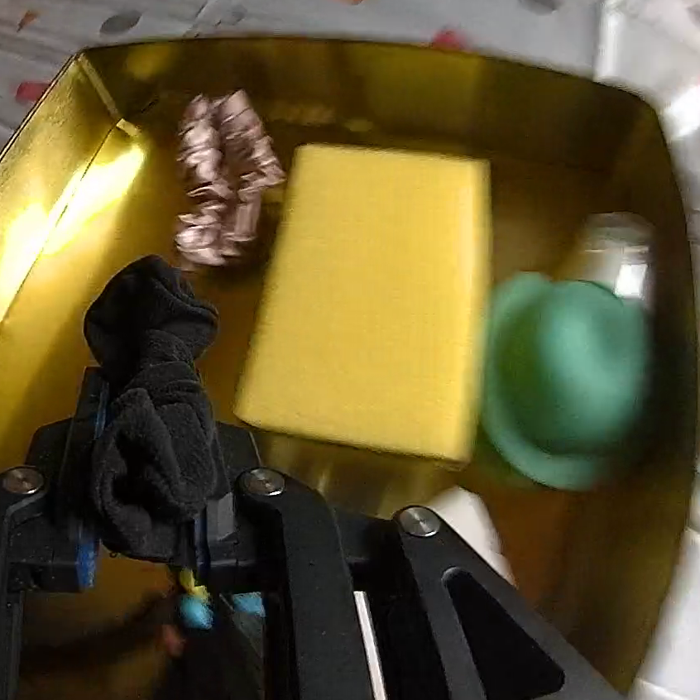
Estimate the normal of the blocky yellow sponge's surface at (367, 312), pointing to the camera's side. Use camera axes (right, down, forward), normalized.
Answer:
(0.01, -0.26, -0.97)
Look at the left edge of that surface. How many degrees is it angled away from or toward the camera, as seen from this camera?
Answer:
toward the camera by 2 deg
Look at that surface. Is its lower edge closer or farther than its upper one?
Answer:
closer
